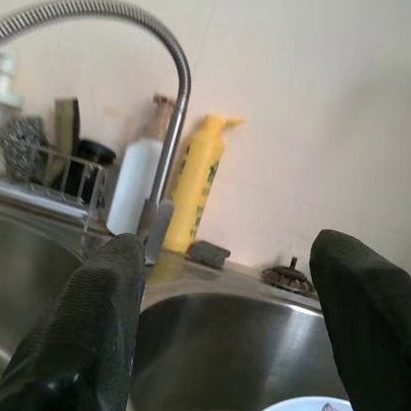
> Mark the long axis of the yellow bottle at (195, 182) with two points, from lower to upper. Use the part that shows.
(174, 251) and (216, 112)
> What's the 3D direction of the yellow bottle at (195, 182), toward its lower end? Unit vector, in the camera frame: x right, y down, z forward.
x=-0.29, y=0.96, z=0.01
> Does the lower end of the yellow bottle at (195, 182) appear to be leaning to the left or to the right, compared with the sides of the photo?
left
